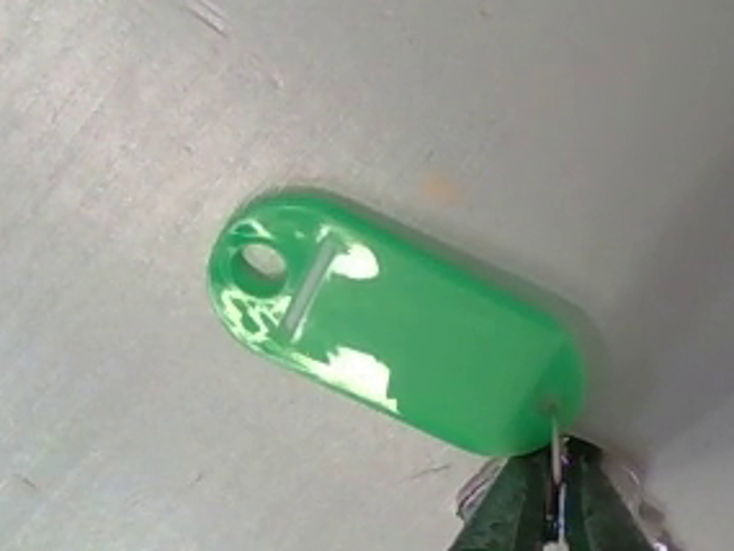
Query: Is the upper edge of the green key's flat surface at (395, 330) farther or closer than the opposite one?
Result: closer
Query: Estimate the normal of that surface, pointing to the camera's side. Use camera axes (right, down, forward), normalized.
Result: (-0.15, 0.46, -0.88)
